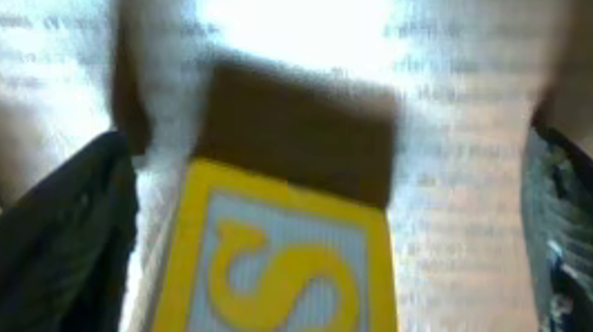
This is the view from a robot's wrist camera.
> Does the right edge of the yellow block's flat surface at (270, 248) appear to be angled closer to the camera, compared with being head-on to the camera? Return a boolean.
false
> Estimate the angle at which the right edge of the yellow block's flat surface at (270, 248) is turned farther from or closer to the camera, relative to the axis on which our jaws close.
farther from the camera by 18°
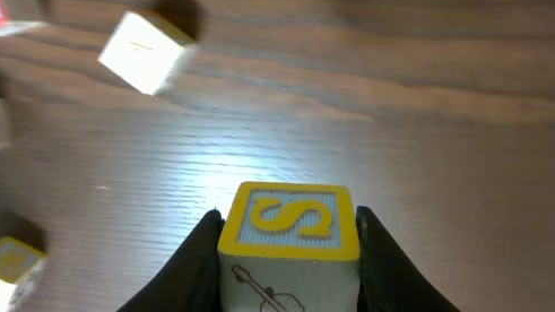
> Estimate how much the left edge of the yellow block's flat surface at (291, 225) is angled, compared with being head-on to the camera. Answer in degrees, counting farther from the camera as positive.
-4
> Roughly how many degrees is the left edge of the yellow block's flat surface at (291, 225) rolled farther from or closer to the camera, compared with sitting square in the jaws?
closer to the camera by 2°
